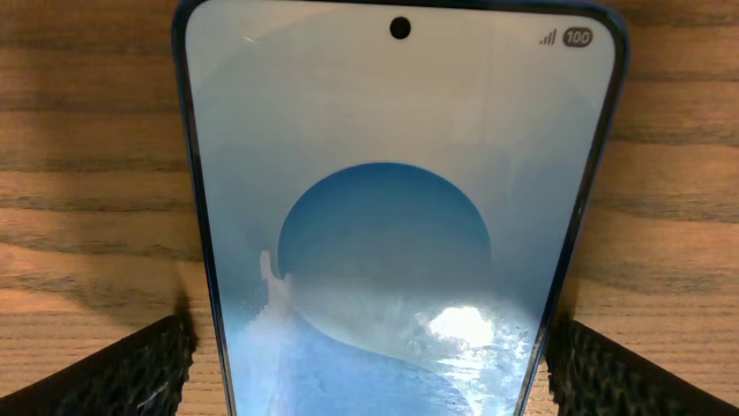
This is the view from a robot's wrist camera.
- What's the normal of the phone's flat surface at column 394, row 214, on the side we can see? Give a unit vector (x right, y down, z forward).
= (0.00, 0.39, -0.92)
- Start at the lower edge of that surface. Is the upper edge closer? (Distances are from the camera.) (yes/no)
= Yes
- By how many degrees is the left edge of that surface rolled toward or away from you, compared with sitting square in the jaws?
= Toward by 1 degree
